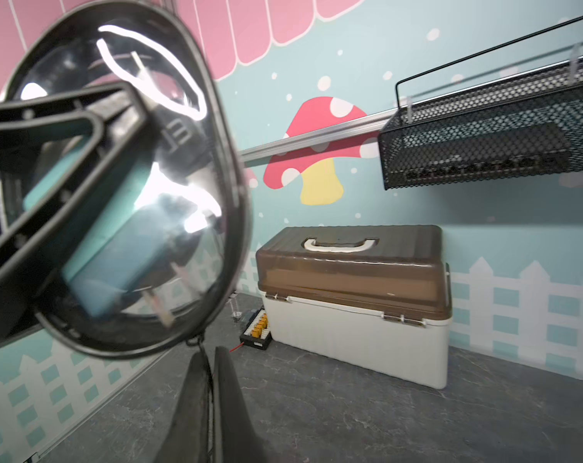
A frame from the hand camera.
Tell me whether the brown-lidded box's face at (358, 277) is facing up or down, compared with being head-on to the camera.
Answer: down
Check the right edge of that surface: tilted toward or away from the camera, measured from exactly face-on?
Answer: toward
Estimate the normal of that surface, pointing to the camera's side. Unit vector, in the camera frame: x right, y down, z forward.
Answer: [-0.40, 0.32, -0.86]
